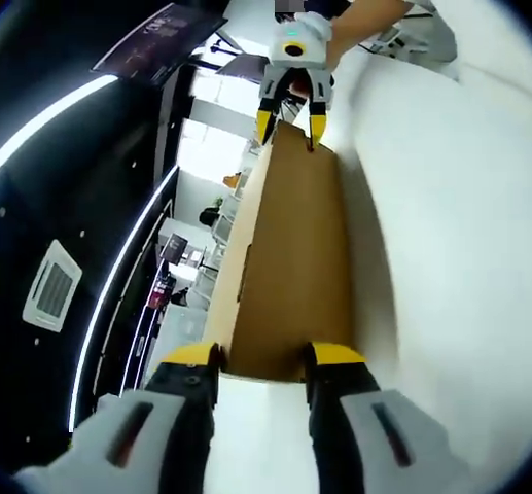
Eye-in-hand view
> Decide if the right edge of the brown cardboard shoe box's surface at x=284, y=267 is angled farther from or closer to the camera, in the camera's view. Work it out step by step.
Normal (right, down, forward): [0.46, -0.47, -0.75]
Result: farther from the camera
